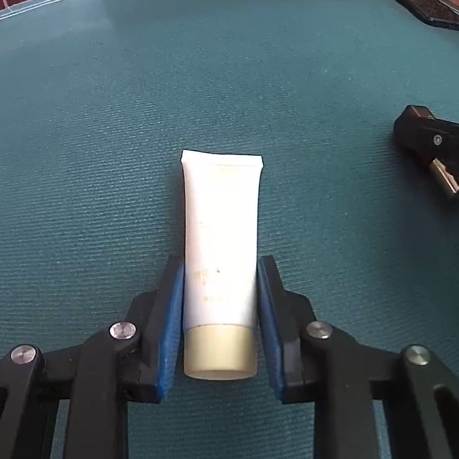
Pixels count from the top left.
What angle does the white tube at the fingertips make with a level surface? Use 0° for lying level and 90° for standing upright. 0°
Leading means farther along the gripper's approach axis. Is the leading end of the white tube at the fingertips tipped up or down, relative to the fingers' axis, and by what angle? 38° up
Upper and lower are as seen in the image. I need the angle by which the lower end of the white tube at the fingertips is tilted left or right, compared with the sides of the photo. 0°
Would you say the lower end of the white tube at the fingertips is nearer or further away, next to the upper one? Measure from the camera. nearer
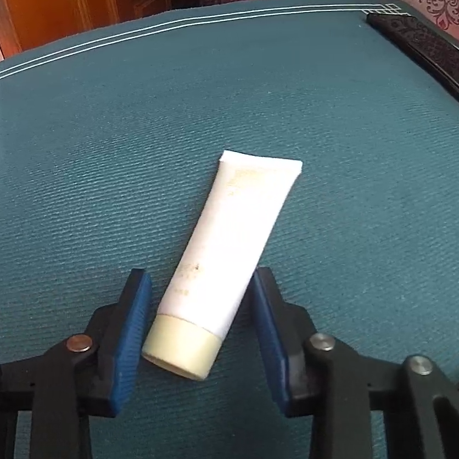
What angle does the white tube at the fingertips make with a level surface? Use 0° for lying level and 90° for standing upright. 3°
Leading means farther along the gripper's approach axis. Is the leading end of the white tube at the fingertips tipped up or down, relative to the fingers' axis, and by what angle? 34° up
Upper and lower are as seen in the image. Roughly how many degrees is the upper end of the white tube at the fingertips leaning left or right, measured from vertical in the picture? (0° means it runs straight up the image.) 24° right
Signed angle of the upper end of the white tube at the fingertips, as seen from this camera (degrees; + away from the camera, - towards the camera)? 33
